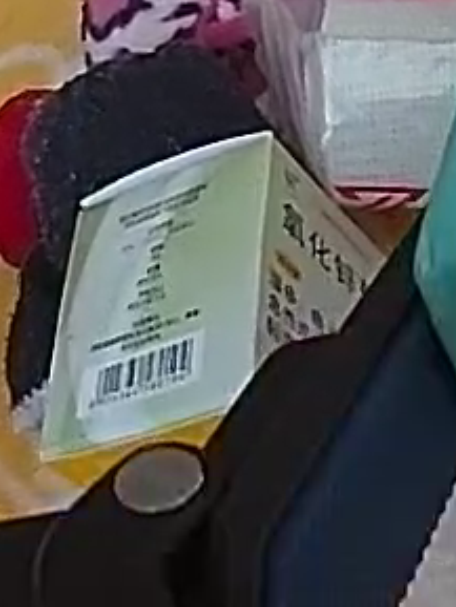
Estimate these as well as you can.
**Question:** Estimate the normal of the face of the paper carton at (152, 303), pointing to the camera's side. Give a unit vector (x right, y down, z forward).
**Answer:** [-0.61, -0.51, -0.60]

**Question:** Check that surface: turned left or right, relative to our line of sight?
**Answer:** left

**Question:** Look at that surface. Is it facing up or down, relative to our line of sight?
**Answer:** up

